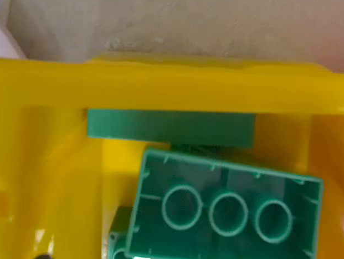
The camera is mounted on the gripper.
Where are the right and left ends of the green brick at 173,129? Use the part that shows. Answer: 254,131 and 86,126
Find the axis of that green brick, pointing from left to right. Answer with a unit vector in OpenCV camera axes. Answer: [1.00, 0.04, -0.05]
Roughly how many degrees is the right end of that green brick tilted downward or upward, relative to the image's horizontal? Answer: Downward by 2°.
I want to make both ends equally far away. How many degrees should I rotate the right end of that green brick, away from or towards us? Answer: Turn it away from us by 3°.
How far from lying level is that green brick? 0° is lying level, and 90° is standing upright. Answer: 2°.
